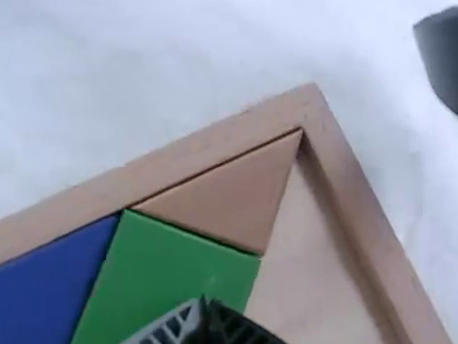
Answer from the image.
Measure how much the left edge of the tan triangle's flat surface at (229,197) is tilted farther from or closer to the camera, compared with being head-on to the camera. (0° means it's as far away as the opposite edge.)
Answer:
6 degrees closer
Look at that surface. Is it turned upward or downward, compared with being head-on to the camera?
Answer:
up
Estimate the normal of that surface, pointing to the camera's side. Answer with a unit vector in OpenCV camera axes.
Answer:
(0.10, -0.29, -0.95)
